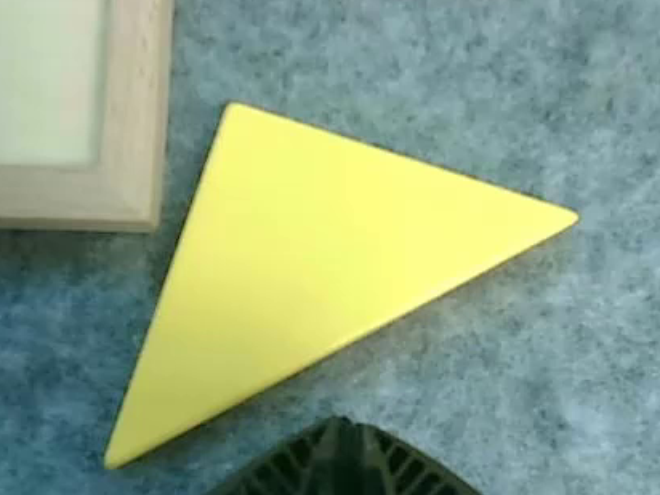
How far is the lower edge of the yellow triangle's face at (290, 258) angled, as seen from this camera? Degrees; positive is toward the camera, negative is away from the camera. 11
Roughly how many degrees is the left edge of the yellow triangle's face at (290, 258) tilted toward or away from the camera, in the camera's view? 4° away.
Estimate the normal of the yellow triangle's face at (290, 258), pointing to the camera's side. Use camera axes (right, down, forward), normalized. x=-0.01, y=-0.21, z=-0.98
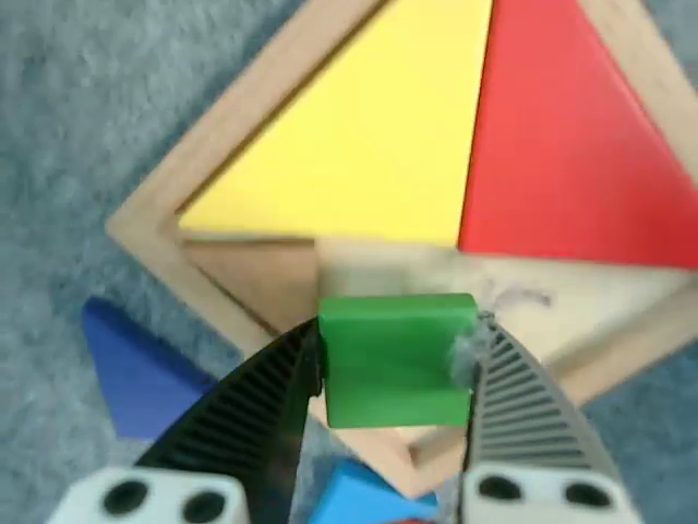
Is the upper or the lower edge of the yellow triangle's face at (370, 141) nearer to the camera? Upper.
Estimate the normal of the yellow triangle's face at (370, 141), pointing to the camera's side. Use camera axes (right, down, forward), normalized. x=-0.06, y=0.38, z=-0.92
